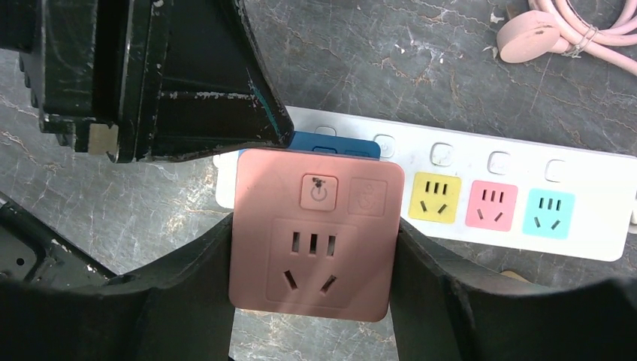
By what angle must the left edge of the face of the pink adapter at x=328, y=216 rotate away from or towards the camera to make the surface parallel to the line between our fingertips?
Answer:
0°
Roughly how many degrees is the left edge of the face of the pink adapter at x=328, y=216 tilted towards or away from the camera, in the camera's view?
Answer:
towards by 2°
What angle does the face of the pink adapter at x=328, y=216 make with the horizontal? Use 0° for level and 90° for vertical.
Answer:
5°
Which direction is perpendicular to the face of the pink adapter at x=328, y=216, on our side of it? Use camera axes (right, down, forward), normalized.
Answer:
[0.00, 0.01, -1.00]
